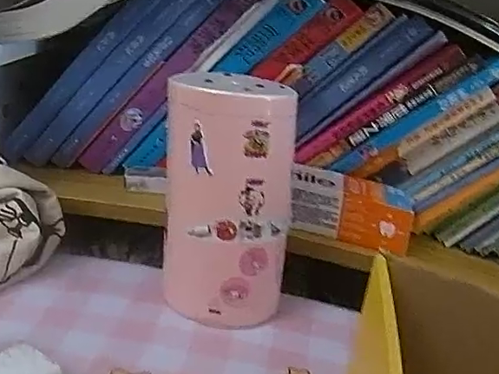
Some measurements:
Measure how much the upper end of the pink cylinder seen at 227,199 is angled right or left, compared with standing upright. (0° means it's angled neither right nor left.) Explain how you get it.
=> Ends: upper 235,74; lower 213,325
Axis, lower to upper (right, down, forward): x=0.13, y=-0.95, z=-0.29
Up: x=0.10, y=-0.94, z=-0.32
Result: 1 degree right
